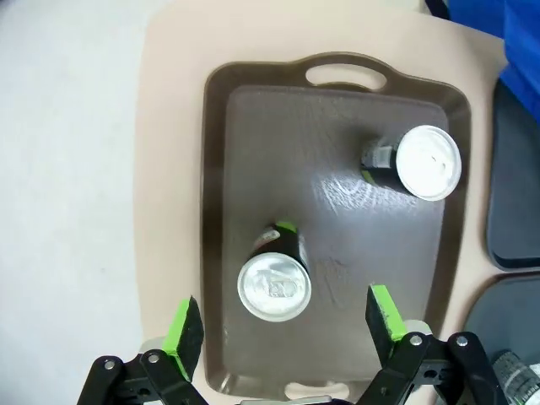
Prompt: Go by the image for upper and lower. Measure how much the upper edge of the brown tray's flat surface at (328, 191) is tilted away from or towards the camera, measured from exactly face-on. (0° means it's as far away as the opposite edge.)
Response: Towards by 6 deg

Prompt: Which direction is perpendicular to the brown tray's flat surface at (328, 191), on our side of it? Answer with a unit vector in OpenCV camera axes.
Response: [-0.07, 0.14, -0.99]

